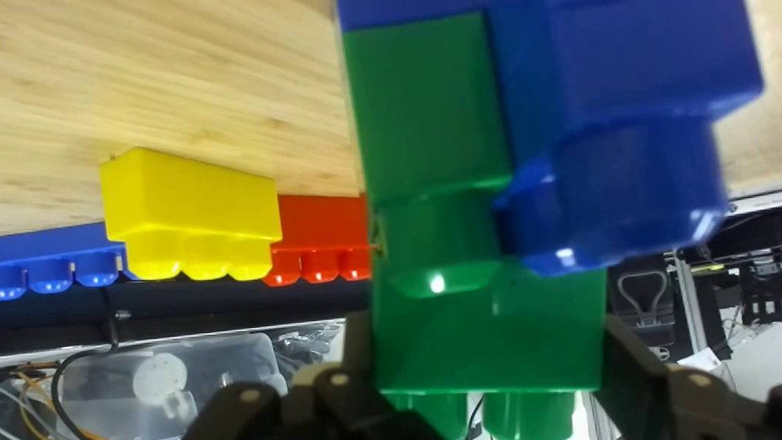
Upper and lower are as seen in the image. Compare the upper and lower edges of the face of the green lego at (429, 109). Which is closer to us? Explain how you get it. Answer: Normal (right, down, forward): (-0.07, -0.10, -0.99)
Result: Lower.
